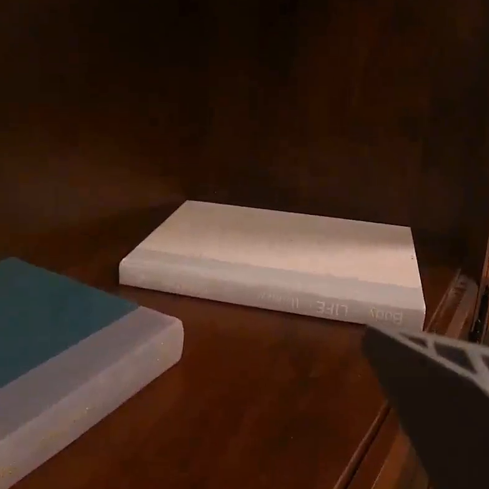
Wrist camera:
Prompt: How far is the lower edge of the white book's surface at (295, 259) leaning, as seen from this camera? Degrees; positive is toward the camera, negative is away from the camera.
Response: 68

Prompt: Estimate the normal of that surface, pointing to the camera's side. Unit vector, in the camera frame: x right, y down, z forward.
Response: [0.07, -0.93, -0.36]

